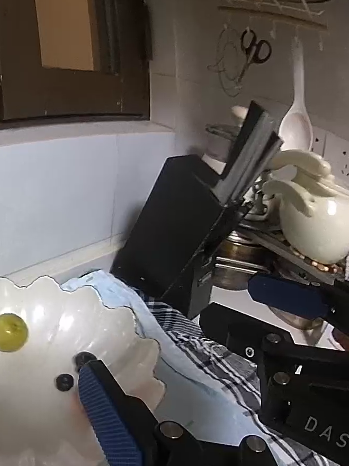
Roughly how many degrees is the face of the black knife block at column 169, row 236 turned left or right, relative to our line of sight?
left by 35°
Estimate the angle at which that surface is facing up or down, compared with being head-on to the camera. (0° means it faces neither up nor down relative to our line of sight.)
down by 17°
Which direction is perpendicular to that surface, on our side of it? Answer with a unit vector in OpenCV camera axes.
x=-0.54, y=0.24, z=-0.81
